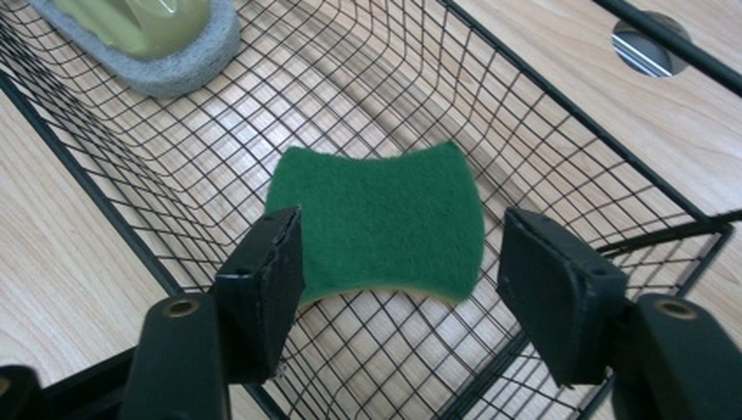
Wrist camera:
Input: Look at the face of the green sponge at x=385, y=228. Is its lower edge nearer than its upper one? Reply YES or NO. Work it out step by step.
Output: Normal (right, down, forward): x=-0.06, y=-0.20, z=-0.98
Result: YES
